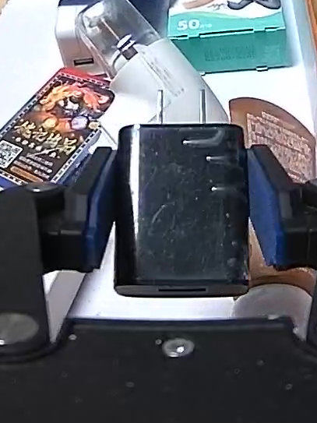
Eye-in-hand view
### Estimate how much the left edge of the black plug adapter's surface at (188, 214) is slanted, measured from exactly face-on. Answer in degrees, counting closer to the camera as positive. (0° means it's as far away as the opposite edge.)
0

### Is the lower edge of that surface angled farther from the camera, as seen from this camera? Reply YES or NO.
NO

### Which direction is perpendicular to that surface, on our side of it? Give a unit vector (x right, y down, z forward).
x=-0.06, y=-0.22, z=-0.97

